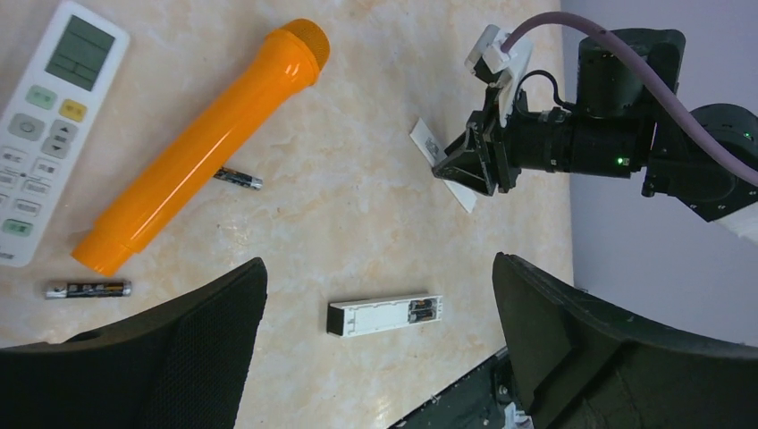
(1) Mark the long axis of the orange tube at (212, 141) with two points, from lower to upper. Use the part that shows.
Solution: (89, 267) and (321, 30)
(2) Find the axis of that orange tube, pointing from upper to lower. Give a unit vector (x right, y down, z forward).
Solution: [-0.51, 0.77, -0.38]
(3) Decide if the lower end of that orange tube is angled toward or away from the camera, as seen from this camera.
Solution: Toward
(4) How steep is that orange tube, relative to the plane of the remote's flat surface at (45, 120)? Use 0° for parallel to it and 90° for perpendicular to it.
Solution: 5°
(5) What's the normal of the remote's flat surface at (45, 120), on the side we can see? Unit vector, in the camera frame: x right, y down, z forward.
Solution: [0.69, -0.01, -0.73]
